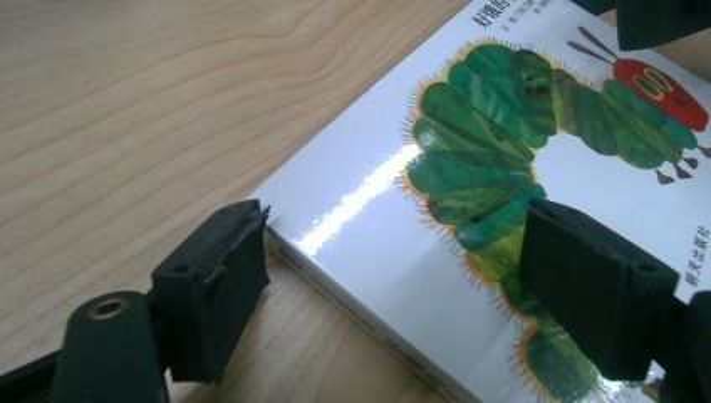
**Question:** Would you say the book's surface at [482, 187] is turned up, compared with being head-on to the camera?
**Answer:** yes

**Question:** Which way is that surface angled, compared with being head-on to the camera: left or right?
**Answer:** right

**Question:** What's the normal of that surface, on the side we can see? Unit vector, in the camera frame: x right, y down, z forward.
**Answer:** x=0.17, y=-0.46, z=-0.87

